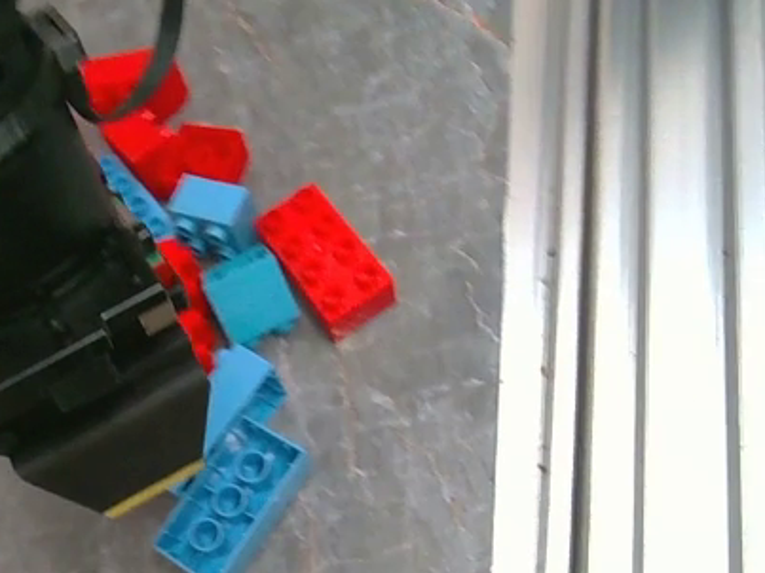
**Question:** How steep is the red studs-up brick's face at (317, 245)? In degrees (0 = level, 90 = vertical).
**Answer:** 1°

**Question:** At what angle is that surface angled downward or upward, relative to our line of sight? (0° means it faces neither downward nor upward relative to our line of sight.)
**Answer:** 32° up

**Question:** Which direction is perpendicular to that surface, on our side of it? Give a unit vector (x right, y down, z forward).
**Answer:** (-0.07, -0.48, -0.88)

